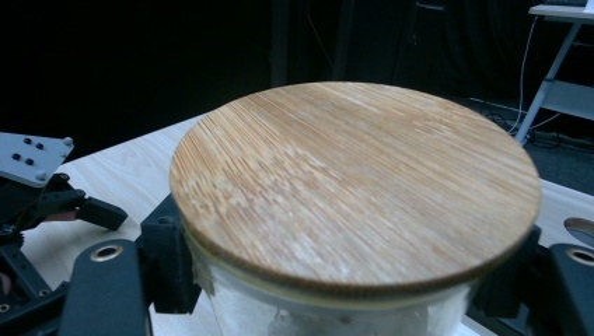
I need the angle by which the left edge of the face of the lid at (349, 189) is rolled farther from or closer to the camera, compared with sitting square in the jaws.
Farther by 1 degree
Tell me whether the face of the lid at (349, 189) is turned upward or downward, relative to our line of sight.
Up
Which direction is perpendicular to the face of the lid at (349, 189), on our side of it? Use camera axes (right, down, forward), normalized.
x=-0.02, y=-0.79, z=-0.62
